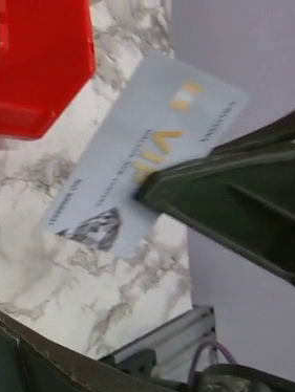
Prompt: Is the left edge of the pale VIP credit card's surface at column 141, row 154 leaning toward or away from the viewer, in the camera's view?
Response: Toward the viewer.

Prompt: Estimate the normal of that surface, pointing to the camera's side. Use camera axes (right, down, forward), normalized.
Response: x=0.50, y=0.38, z=-0.78

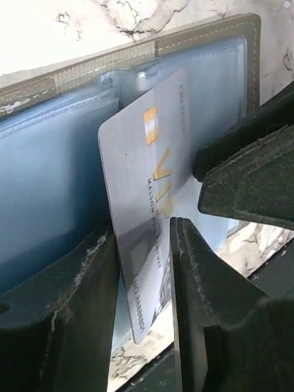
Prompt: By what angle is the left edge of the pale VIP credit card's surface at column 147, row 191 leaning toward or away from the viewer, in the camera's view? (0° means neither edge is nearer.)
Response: 59 deg toward the viewer.

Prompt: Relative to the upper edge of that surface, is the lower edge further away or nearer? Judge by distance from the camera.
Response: Further away.

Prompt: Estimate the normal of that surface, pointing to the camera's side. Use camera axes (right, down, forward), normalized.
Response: x=0.83, y=0.23, z=-0.51

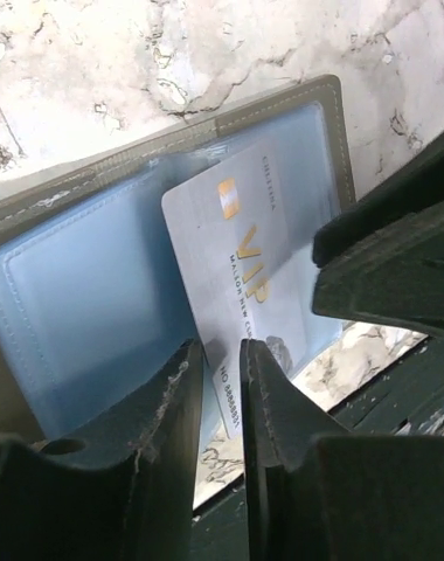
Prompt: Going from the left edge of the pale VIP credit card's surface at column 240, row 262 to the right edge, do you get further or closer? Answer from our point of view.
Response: Further.

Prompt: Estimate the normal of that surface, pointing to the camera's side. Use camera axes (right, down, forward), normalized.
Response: x=0.68, y=0.21, z=-0.71

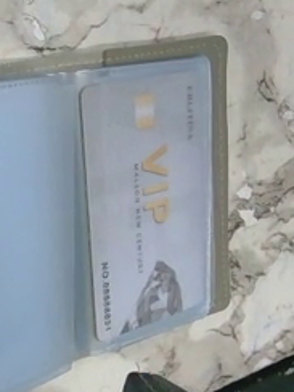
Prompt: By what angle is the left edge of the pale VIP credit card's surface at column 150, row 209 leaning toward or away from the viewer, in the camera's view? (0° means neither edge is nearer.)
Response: 47 deg toward the viewer.

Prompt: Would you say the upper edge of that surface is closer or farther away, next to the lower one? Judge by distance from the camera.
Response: Closer.

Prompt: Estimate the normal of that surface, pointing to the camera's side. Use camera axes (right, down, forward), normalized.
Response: x=0.72, y=0.11, z=-0.68

